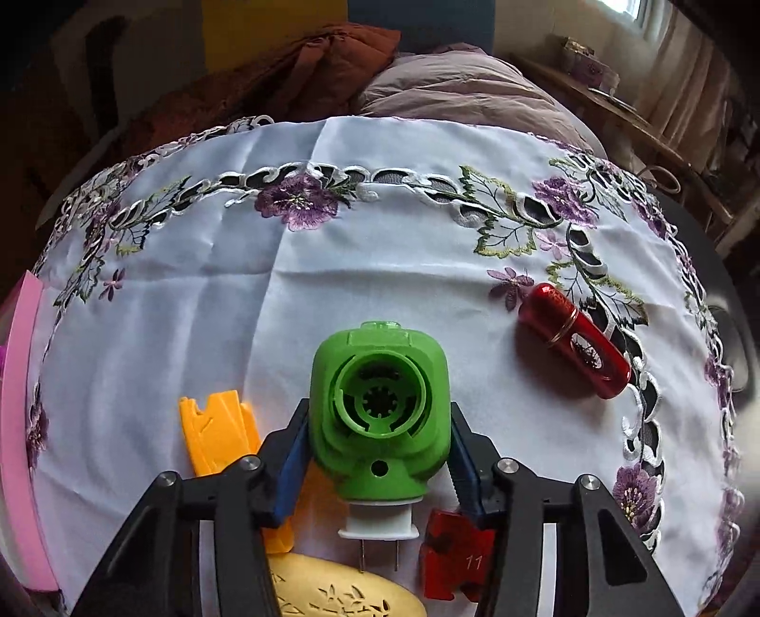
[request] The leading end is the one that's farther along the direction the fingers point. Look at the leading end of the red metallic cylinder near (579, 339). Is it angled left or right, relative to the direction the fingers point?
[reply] left
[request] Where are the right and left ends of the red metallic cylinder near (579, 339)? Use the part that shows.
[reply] (624, 387) and (529, 293)
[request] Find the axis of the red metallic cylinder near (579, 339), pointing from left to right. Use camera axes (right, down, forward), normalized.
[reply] x=0.72, y=0.62, z=-0.32
